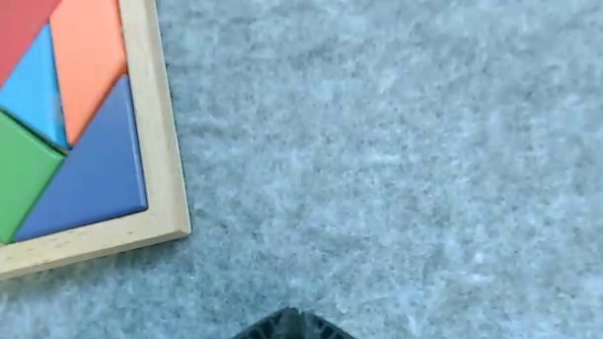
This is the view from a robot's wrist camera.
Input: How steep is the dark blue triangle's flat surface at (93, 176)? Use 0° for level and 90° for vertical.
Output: 0 degrees
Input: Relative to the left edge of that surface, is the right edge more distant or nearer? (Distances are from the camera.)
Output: nearer
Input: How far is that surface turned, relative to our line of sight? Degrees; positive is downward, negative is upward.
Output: -18
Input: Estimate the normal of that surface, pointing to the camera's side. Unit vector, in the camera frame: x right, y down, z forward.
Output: [-0.19, -0.29, -0.94]
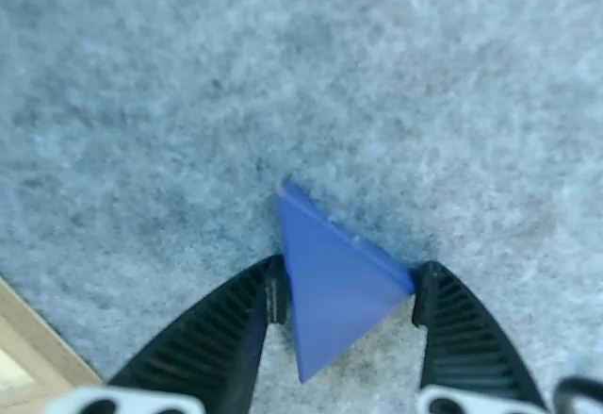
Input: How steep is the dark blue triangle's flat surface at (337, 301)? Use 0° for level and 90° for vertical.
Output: 4 degrees
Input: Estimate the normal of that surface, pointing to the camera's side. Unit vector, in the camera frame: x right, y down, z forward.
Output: [-0.02, 0.47, -0.88]
